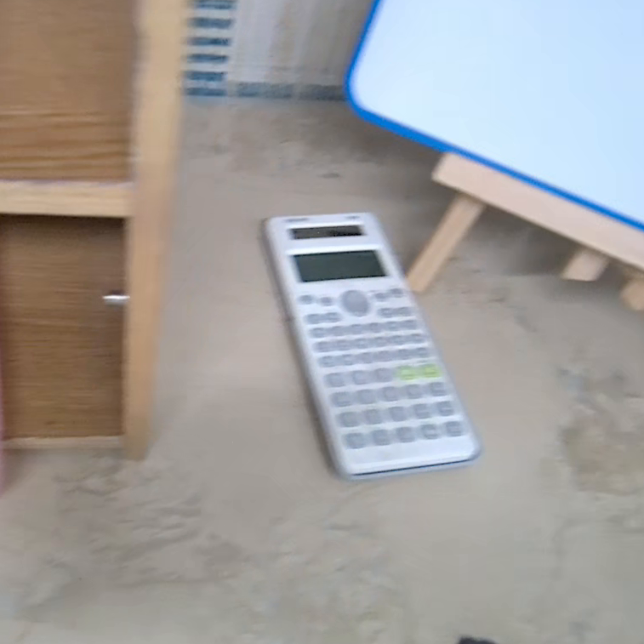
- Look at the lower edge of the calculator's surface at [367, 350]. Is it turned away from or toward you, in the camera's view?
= toward
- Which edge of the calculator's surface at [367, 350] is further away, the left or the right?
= right
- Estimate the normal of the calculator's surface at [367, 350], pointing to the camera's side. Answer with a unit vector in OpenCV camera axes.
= [0.30, -0.58, -0.76]
